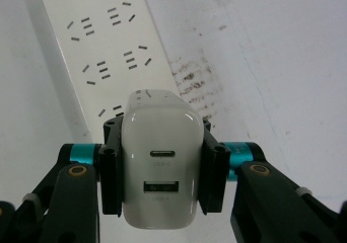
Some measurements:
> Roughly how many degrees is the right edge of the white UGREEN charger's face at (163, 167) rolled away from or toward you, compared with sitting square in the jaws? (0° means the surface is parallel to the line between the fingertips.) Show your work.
Normal (right, down, forward): x=0.18, y=0.20, z=-0.96
Line between the fingertips: x=0.98, y=0.01, z=0.19
Result: 0 degrees
